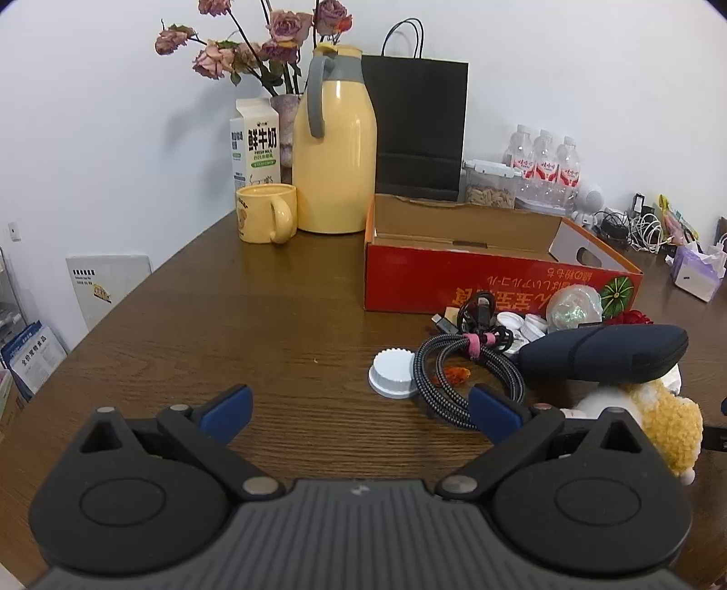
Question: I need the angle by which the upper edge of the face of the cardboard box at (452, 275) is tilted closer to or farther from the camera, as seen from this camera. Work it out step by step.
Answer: Normal (right, down, forward): (-0.05, 0.52, -0.85)
Result: 28° closer to the camera.

